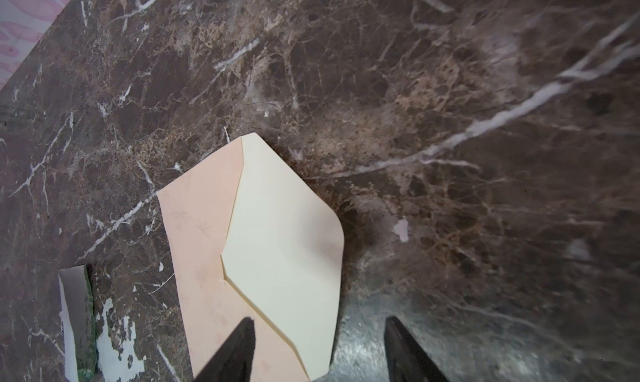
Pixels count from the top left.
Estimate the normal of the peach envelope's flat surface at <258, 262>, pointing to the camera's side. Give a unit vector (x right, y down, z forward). x=-0.43, y=0.02, z=-0.90
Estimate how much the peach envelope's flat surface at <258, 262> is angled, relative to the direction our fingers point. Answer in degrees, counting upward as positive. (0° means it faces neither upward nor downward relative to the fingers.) 28
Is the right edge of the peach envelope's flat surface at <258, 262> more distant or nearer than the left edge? nearer
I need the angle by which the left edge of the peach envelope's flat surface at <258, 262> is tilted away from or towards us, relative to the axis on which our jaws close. 26 degrees away
